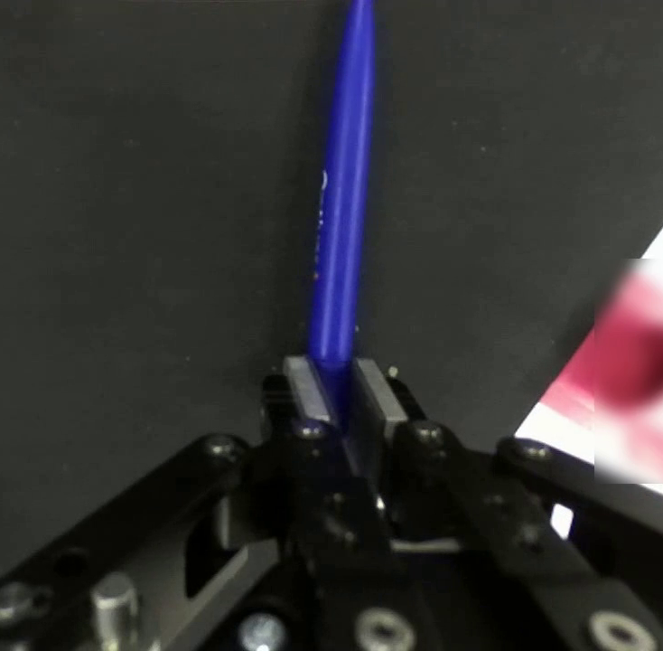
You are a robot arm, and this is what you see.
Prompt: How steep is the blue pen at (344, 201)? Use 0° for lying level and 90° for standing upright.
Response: 3 degrees.

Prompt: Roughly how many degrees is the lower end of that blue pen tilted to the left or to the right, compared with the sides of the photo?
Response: 5 degrees left.

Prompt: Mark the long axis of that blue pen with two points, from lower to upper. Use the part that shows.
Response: (327, 379) and (362, 0)

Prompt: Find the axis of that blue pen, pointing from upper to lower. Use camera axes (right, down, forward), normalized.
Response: (-0.09, 0.98, 0.18)

